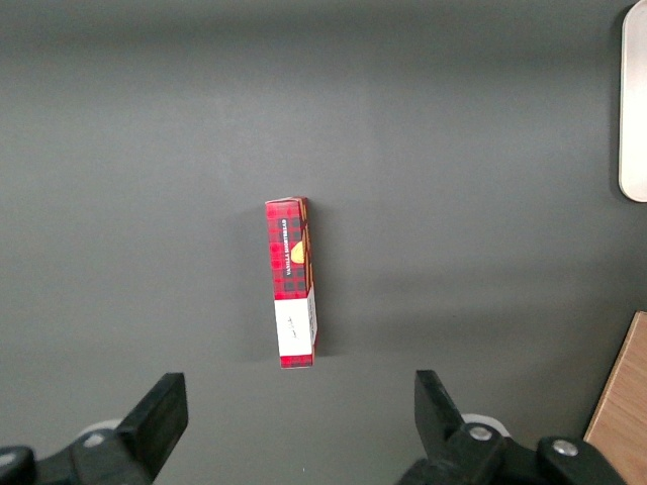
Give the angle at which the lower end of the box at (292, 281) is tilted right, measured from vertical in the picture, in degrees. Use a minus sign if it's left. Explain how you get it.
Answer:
Ends: lower (299, 367); upper (286, 197)
Result: 5
